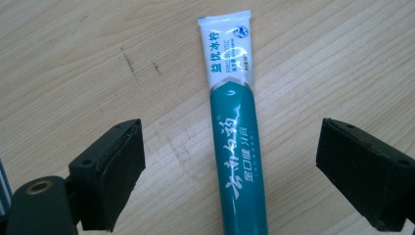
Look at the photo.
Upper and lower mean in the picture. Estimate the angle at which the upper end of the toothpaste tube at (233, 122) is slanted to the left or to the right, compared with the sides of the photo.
7° left.
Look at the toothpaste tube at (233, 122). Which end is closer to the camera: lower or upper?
Lower.
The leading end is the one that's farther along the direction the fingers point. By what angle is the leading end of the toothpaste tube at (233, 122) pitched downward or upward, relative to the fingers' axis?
55° up.
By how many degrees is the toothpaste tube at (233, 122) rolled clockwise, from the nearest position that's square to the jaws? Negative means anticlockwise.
-5
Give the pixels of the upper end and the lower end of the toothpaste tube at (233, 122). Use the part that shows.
(220, 14) and (246, 234)
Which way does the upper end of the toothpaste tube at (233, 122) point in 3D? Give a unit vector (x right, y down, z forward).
[-0.08, -0.95, 0.30]
